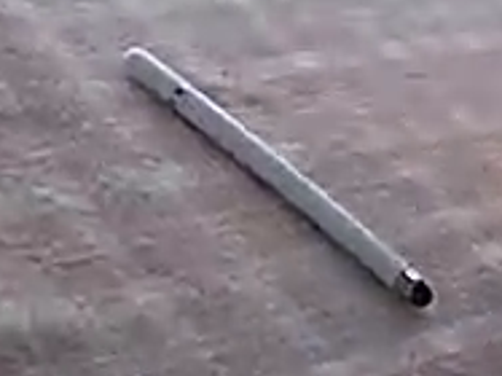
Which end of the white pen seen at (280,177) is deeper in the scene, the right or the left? The left end
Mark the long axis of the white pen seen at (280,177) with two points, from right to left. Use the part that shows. (428,307) and (126,52)
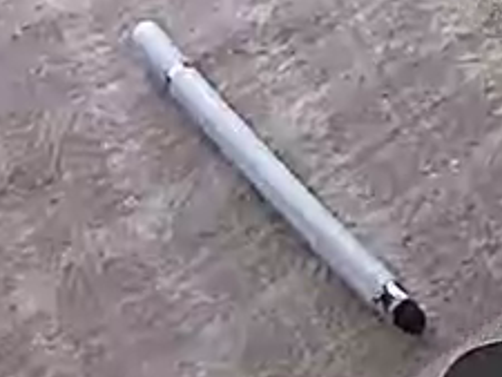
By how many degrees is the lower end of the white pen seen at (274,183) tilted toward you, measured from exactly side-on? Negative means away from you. 40
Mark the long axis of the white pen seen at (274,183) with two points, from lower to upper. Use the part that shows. (423,330) and (134,28)
